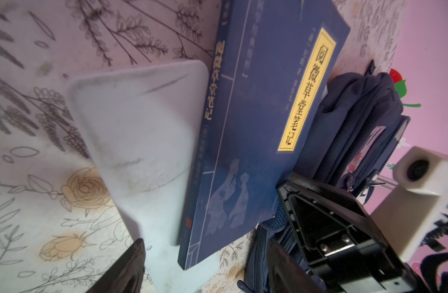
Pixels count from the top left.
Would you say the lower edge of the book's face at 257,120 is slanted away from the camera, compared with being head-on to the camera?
yep
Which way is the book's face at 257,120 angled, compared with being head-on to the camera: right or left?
right
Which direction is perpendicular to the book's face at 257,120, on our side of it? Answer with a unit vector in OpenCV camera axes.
[0.68, 0.32, -0.66]
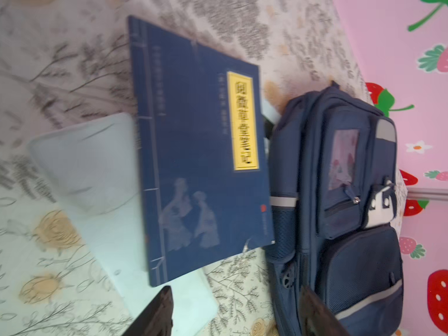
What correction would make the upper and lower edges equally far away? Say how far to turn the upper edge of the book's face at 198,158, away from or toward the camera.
turn it toward the camera by 7°
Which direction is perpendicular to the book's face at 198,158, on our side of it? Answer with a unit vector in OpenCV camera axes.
[0.57, -0.08, -0.82]
